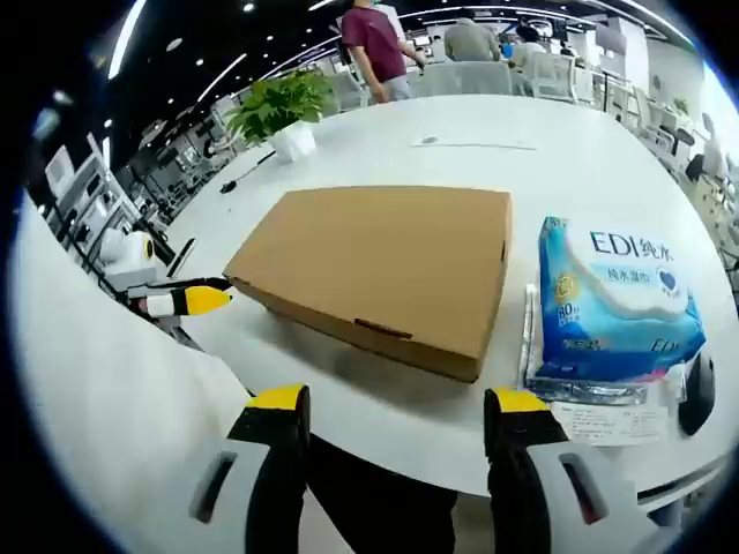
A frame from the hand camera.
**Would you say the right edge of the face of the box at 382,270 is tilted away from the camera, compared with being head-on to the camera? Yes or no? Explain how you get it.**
Normal (right, down, forward): (-0.33, -0.58, -0.74)
Result: No

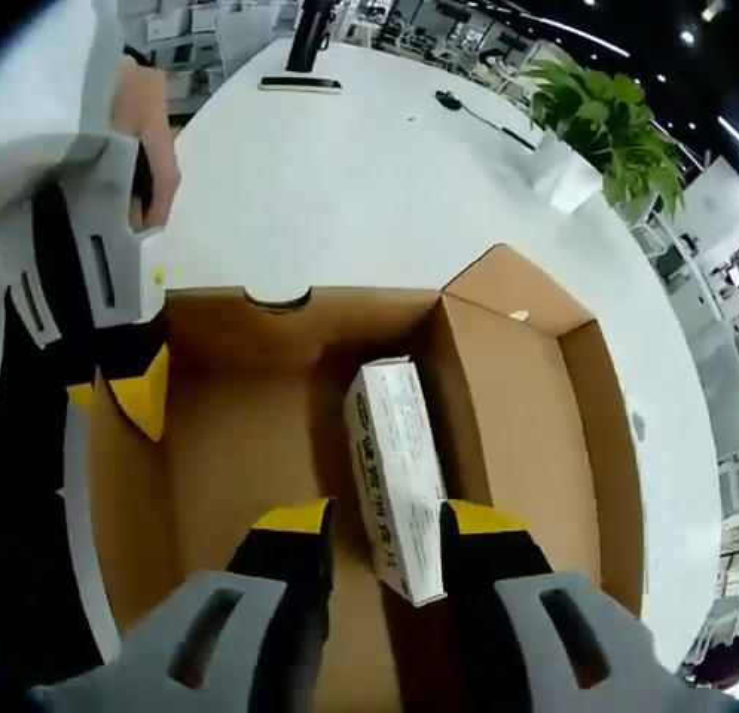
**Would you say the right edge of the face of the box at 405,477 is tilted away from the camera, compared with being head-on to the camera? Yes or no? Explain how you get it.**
Normal (right, down, forward): (0.21, -0.41, -0.89)
Result: Yes

